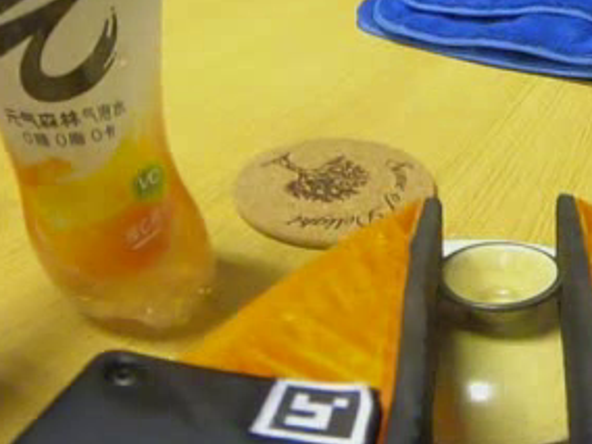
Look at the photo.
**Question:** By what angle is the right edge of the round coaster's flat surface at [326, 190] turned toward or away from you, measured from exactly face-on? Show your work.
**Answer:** Normal (right, down, forward): x=-0.10, y=-0.77, z=-0.63
Result: 8 degrees toward

